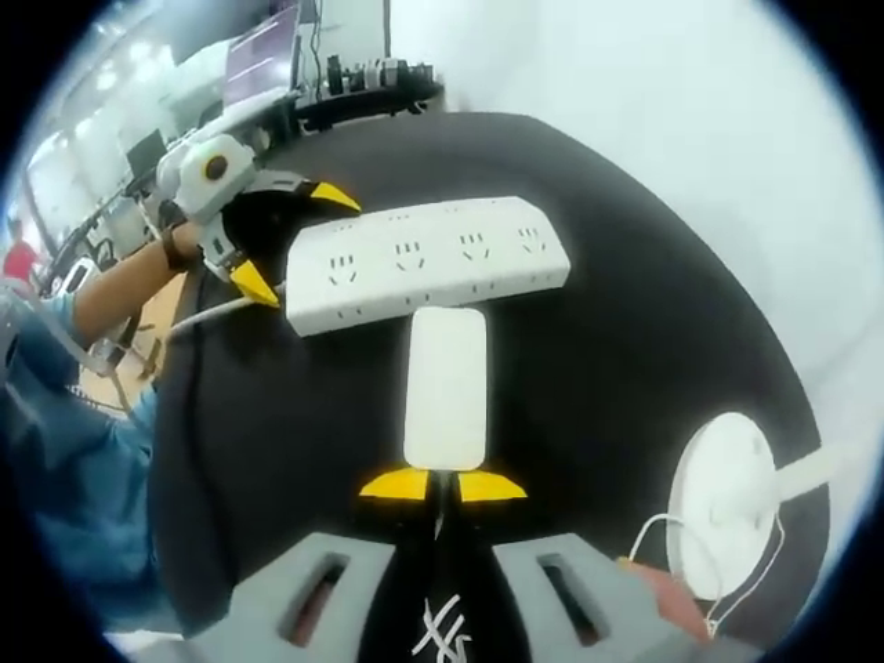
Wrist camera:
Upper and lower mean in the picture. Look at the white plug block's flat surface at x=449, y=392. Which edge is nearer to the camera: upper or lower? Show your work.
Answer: Normal (right, down, forward): [-0.06, -0.40, -0.91]
Result: The lower edge.
